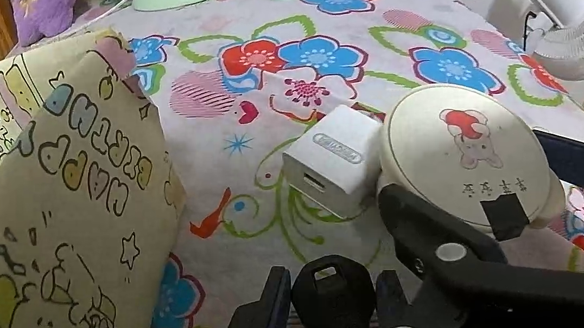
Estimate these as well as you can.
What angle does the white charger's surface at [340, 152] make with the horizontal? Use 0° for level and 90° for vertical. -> 3°
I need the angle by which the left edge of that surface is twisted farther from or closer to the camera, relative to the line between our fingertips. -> 1° farther from the camera
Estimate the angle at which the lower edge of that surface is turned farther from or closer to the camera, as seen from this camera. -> 41° closer to the camera
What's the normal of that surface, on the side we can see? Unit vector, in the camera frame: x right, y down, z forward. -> (-0.09, -0.63, -0.77)
